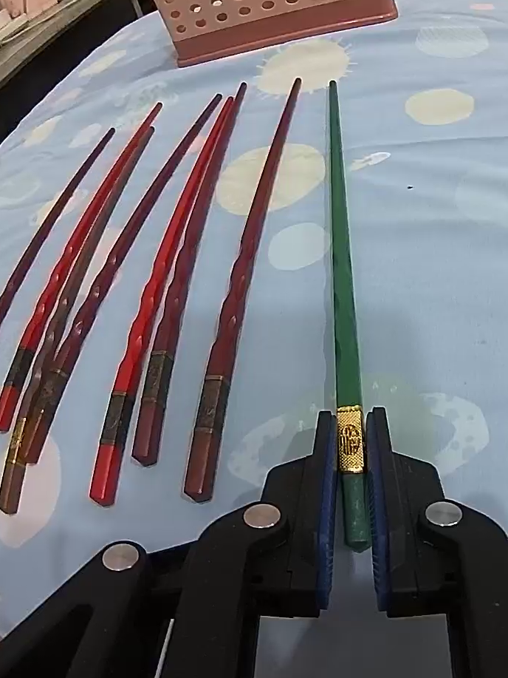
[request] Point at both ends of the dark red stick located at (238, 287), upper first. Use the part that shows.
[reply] (298, 78) and (196, 501)
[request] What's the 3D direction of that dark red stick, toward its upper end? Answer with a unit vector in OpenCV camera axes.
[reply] (0.16, -0.85, 0.49)
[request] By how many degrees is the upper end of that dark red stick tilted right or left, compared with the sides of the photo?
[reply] 14 degrees right
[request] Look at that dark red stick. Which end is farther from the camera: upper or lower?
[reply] upper
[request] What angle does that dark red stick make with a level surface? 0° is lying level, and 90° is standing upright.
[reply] 1 degree
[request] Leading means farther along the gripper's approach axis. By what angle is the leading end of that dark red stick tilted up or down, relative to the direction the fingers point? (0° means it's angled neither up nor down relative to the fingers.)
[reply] 41 degrees up
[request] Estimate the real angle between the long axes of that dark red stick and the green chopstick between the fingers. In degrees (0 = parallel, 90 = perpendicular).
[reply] 6 degrees
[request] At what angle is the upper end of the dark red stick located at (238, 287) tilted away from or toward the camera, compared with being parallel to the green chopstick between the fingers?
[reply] 3 degrees toward
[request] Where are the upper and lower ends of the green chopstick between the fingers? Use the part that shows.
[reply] (333, 81) and (356, 551)
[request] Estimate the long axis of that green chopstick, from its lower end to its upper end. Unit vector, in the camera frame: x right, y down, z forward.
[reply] (0.07, -0.84, 0.54)
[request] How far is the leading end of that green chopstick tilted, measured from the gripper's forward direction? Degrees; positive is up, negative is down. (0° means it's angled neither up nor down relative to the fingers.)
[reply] 39
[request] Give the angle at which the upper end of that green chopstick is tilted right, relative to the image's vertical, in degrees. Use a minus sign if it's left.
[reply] -3
